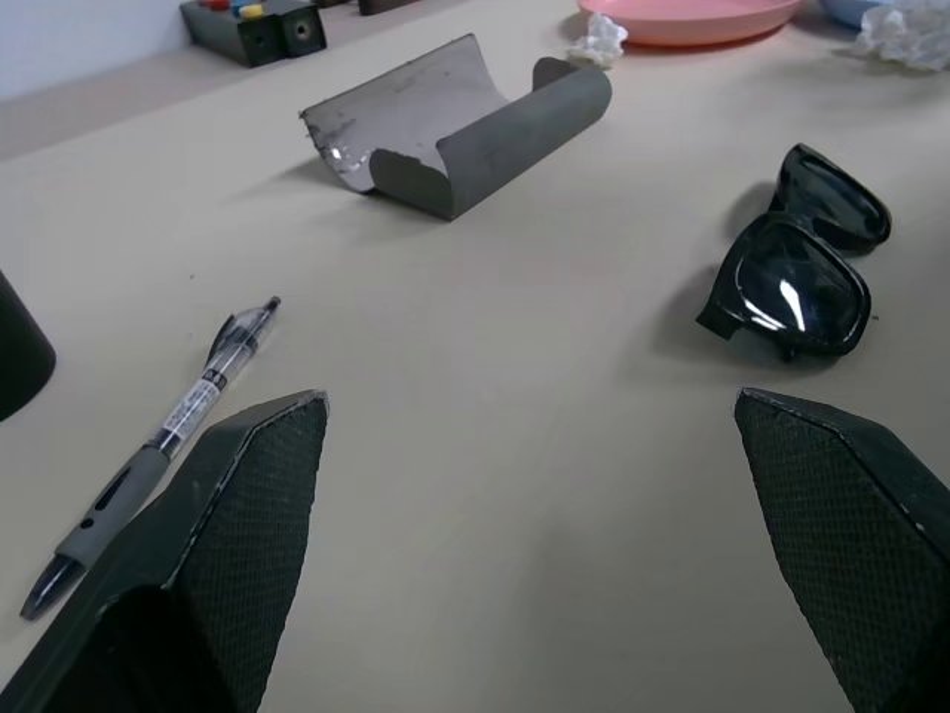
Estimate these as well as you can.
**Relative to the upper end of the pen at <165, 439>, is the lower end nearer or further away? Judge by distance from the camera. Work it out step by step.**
Ends: lower <27, 619>; upper <276, 296>
Axis, upper to lower (right, down, forward): [-0.24, 0.68, -0.70]
Result: nearer

